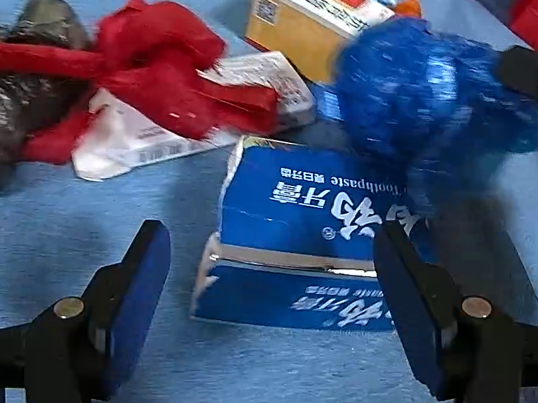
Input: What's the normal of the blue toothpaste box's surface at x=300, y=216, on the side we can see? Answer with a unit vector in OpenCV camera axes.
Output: (0.24, -0.43, -0.87)
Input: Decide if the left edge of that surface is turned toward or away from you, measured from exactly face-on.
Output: toward me
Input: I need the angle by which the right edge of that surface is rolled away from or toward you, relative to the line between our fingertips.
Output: 13 deg away from me
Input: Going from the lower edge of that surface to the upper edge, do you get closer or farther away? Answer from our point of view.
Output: farther away
